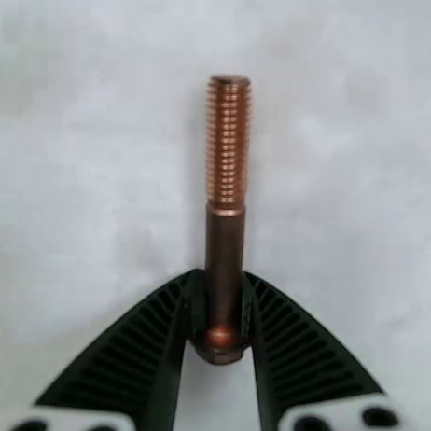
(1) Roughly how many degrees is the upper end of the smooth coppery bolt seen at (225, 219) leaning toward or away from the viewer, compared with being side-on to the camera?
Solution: Toward the viewer by 30 deg.
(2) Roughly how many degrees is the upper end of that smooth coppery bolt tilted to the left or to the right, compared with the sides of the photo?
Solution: To the right by 1 deg.
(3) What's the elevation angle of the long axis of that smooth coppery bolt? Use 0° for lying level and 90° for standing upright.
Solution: 3 deg.
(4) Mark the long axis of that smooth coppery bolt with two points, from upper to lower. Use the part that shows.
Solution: (228, 75) and (221, 363)
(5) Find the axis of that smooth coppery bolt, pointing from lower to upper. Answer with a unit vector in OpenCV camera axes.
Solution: x=0.01, y=-0.90, z=-0.44
